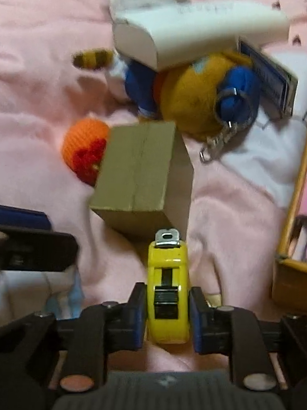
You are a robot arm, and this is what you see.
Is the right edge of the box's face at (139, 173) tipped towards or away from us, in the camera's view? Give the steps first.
Normal (right, down, forward): [-0.29, -0.37, -0.88]
Result: towards
